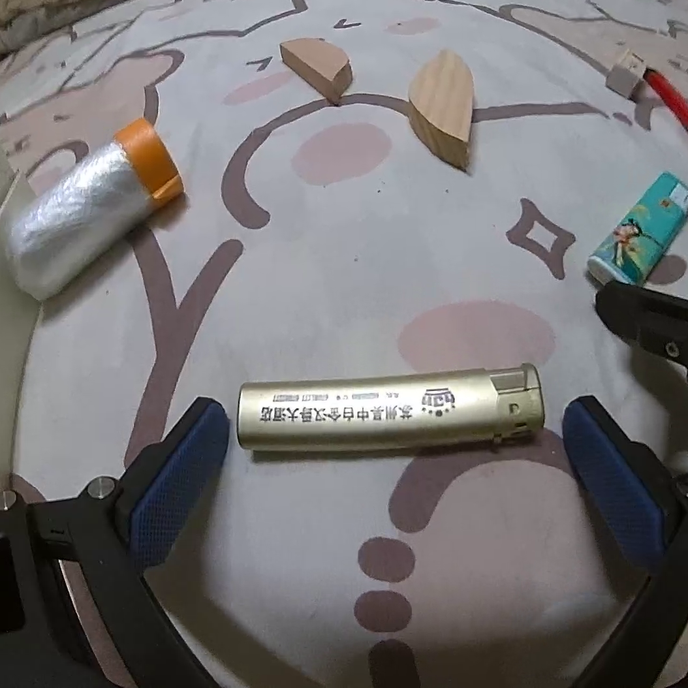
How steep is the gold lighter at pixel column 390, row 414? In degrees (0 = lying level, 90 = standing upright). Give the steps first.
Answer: Ends: right column 542, row 397; left column 236, row 418
Axis, left to right (right, down, forward): [0.99, -0.06, -0.12]
Up: [-0.14, -0.44, -0.89]
Result: 0°
